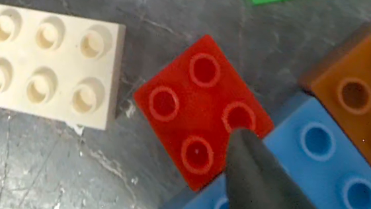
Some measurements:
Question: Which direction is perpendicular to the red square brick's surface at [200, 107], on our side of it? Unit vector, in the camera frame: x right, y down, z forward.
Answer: x=-0.09, y=0.09, z=-0.99

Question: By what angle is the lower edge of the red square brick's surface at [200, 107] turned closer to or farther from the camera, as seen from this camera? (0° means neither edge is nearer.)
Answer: Farther from the camera by 5°.

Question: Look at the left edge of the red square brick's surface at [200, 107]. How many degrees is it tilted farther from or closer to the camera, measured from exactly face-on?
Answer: Farther from the camera by 4°.

